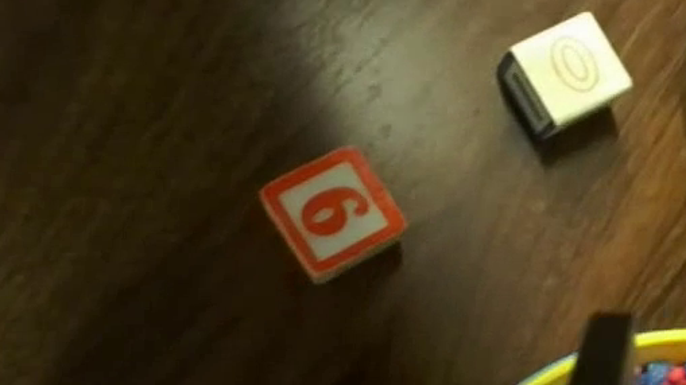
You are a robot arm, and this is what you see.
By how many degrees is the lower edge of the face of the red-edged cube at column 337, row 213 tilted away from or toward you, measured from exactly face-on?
10° toward

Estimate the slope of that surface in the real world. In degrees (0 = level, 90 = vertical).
1°

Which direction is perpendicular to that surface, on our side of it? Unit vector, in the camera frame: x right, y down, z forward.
(0.02, -0.19, -0.98)

